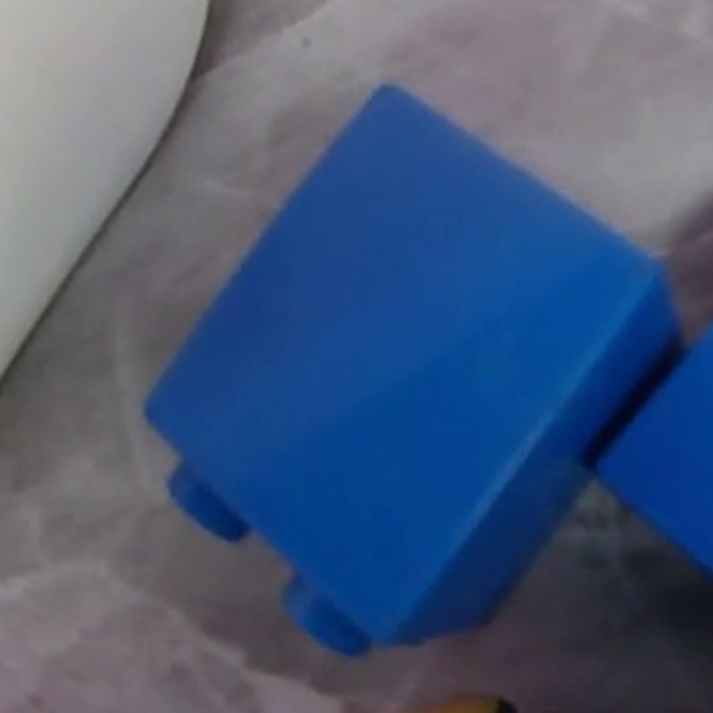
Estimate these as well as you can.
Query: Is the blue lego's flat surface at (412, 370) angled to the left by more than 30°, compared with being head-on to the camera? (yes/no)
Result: no
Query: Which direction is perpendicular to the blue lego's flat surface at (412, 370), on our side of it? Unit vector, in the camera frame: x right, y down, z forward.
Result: (-0.37, -0.19, -0.91)
